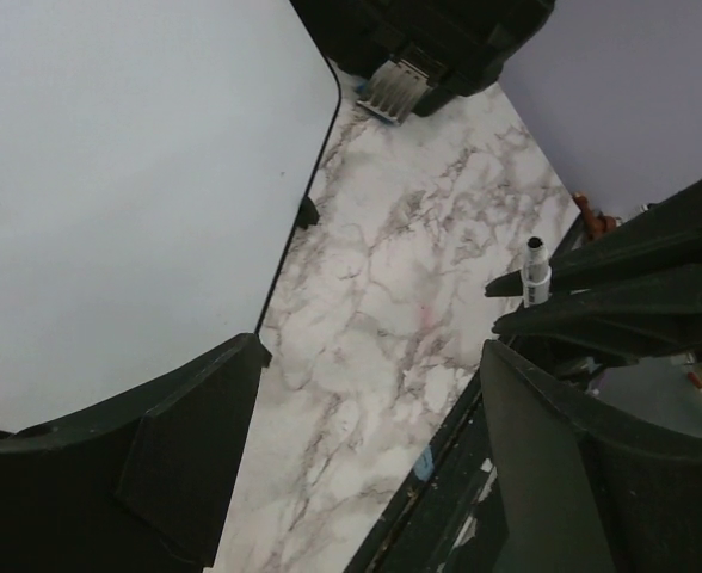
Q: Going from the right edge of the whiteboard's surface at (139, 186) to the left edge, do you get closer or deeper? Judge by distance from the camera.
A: Closer
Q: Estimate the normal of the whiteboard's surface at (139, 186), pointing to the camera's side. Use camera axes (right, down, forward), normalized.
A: [0.86, 0.00, -0.51]
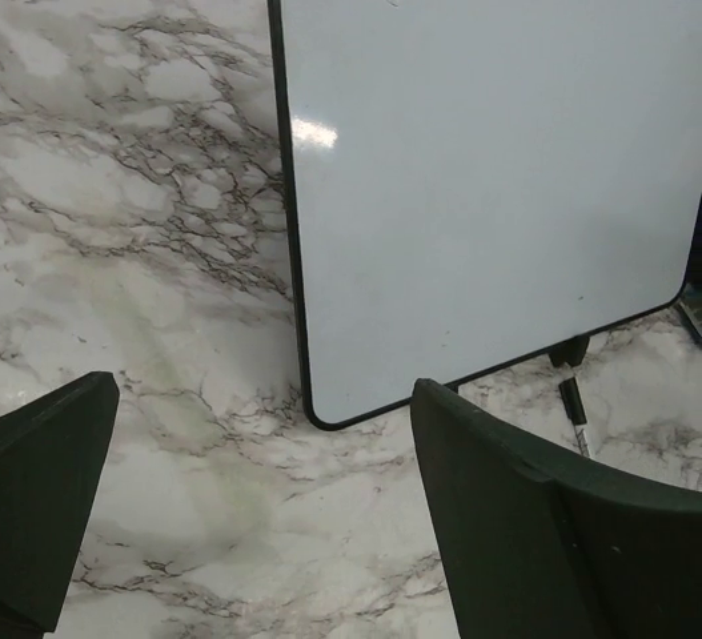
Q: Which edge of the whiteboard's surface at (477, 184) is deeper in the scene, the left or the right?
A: The right edge
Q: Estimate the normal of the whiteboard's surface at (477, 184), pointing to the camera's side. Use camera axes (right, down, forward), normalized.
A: [0.55, 0.29, -0.79]
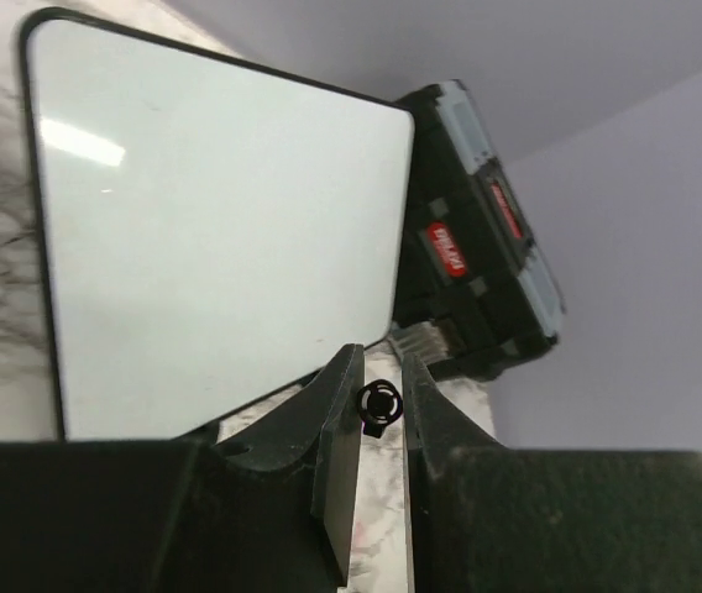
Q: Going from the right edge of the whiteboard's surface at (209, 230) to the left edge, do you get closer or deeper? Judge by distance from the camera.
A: Closer
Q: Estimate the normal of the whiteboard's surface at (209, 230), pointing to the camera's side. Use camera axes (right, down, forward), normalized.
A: [0.81, 0.24, -0.54]
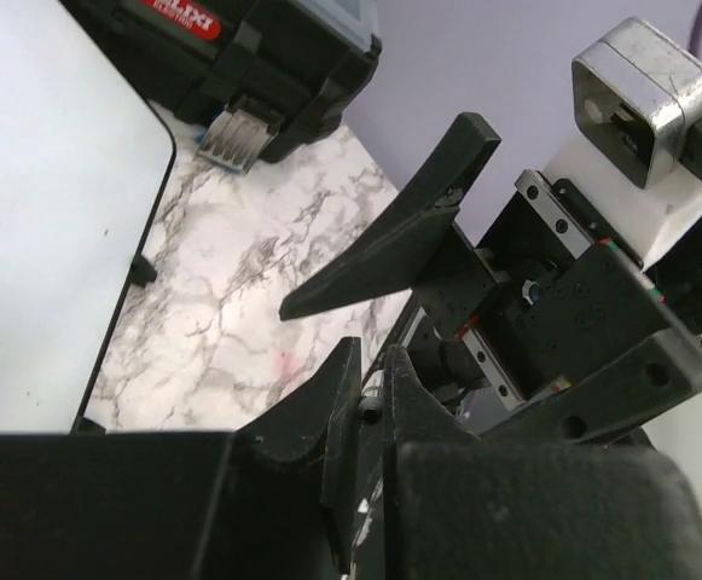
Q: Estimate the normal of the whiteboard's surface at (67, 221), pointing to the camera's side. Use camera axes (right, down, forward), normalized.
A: [0.94, -0.11, -0.32]
